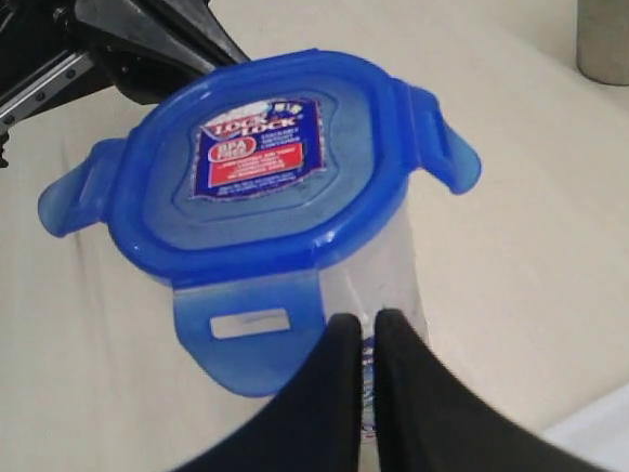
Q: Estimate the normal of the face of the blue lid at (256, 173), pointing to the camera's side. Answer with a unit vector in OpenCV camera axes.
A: (-0.29, -0.59, -0.75)
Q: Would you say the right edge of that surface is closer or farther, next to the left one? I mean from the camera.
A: Closer
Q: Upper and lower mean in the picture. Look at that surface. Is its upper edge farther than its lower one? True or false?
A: True
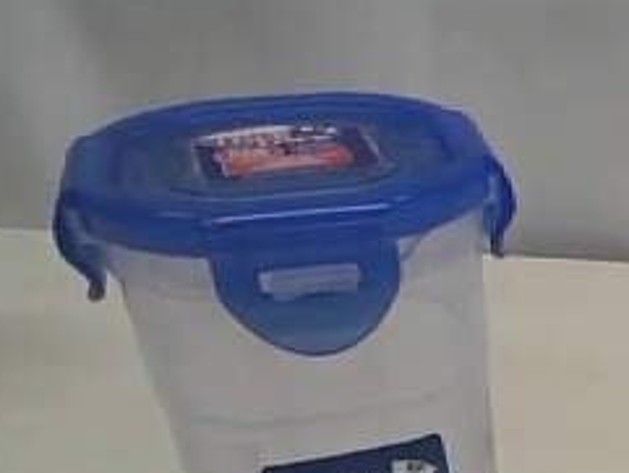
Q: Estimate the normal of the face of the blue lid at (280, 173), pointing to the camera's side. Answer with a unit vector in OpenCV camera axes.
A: (-0.13, -0.92, -0.36)
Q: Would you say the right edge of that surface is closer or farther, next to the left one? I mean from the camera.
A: Closer
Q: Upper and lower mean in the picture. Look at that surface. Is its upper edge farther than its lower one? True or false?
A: True
